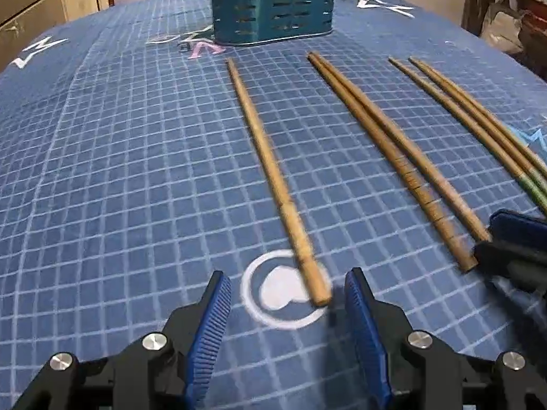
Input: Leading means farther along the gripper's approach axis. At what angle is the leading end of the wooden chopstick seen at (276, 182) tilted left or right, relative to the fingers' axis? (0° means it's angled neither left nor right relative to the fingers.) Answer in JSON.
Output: {"direction": "left", "degrees": 19}
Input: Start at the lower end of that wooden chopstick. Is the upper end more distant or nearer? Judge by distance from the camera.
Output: more distant
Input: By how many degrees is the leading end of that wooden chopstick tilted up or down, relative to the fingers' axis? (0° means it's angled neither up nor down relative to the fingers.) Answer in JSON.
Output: {"direction": "up", "degrees": 33}
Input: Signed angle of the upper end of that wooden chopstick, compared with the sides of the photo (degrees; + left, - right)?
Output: 21
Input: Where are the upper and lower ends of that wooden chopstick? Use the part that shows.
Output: (229, 59) and (325, 305)
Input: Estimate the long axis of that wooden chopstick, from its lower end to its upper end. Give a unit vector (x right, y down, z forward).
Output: x=-0.26, y=-0.72, z=0.64
